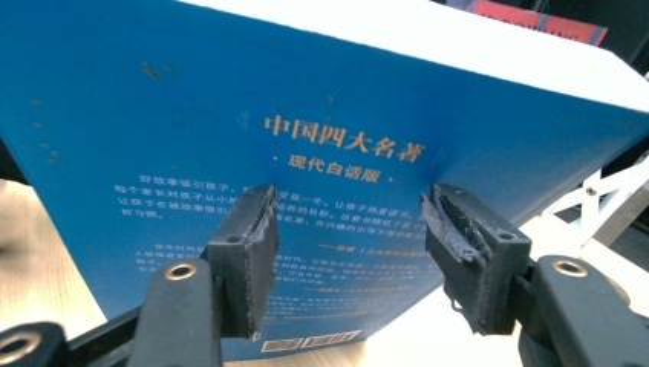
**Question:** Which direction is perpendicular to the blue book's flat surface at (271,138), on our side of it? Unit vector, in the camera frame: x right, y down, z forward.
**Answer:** [0.06, 0.74, -0.68]

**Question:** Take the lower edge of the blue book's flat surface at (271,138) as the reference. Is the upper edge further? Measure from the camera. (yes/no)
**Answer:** no

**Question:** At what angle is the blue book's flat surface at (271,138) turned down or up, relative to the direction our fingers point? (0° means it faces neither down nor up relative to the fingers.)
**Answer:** down by 30 deg

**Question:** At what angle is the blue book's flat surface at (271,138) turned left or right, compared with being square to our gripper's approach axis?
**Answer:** right by 4 deg

